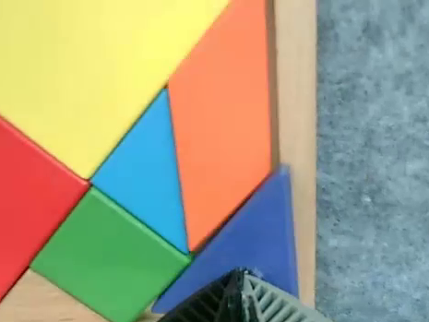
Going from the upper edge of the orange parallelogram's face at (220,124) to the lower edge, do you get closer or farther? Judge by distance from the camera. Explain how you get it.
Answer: Normal (right, down, forward): (-0.10, 0.28, -0.96)
Result: Farther
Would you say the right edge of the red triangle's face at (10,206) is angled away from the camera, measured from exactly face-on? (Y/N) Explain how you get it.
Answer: Normal (right, down, forward): (-0.14, 0.28, -0.95)
Result: N
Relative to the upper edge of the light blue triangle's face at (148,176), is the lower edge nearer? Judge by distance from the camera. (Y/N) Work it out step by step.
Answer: Normal (right, down, forward): (-0.08, 0.28, -0.96)
Result: N
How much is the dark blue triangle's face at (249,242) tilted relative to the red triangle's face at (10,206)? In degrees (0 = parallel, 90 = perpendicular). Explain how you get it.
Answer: Normal (right, down, forward): (-0.15, 0.30, -0.94)
Other normal: (-0.14, 0.28, -0.95)
Result: 1°
